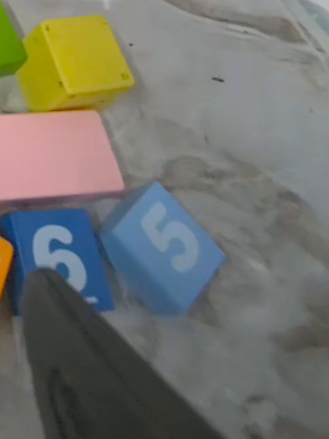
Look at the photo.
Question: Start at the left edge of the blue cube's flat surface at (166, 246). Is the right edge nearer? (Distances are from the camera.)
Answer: No

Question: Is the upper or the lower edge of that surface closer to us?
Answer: The lower edge

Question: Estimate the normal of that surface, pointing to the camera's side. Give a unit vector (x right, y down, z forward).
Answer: (0.57, -0.23, -0.79)

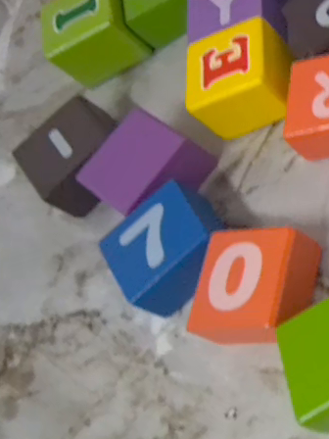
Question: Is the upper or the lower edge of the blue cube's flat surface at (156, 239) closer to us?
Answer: The lower edge

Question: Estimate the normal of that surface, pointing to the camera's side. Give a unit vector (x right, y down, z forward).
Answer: (-0.67, -0.39, -0.63)

